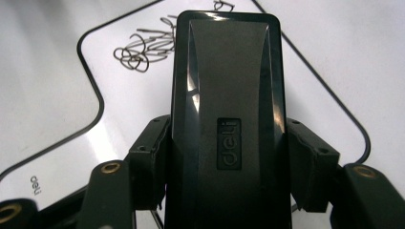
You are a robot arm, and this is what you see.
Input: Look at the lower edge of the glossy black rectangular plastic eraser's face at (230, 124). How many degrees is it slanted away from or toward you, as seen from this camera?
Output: Toward by 6°.
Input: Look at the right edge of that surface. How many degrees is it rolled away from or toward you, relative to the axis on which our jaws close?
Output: Toward by 1°.
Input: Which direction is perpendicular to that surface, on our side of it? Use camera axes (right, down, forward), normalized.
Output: [-0.01, -0.16, -0.99]
